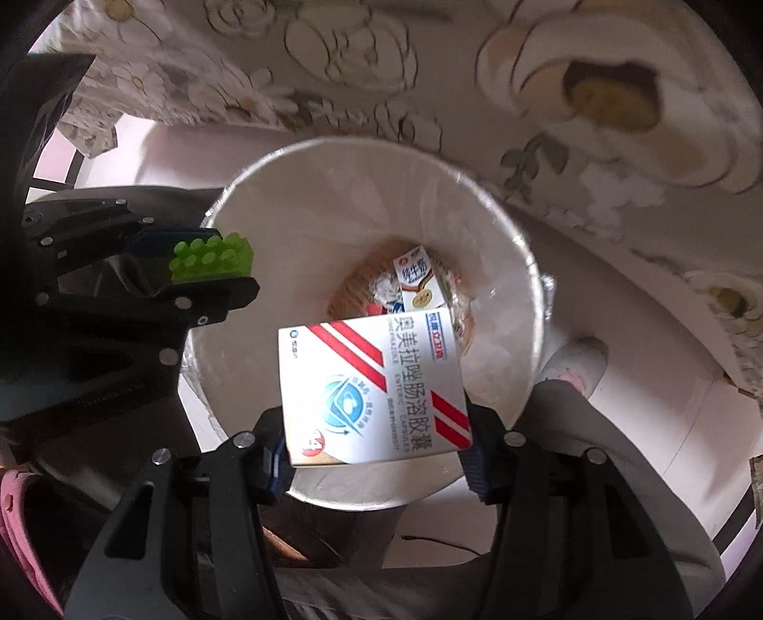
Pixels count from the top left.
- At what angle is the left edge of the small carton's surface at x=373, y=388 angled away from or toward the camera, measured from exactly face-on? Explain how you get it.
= Normal (right, down, forward): [-0.06, -0.35, -0.93]
Result: away by 5 degrees
